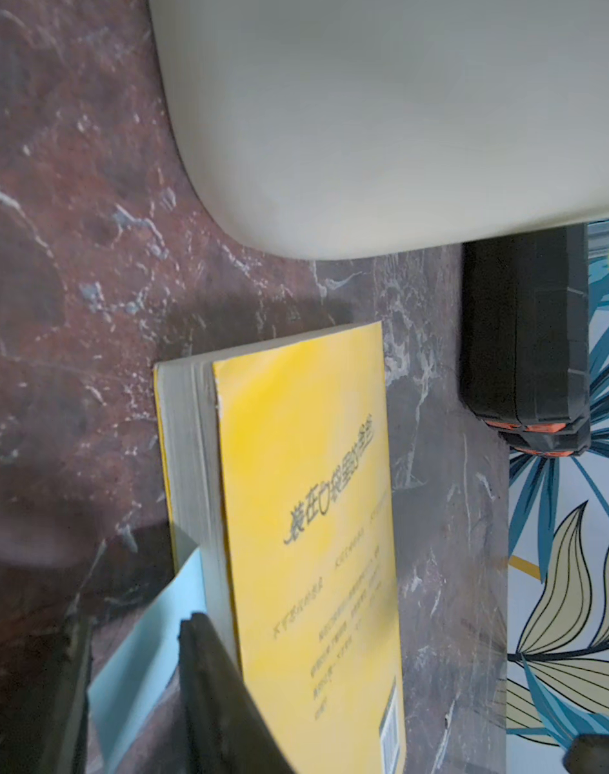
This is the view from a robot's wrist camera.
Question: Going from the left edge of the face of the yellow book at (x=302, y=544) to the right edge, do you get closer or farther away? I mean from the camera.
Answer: Farther away

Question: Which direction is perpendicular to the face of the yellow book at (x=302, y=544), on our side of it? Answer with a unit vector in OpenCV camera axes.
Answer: (0.91, -0.01, -0.41)

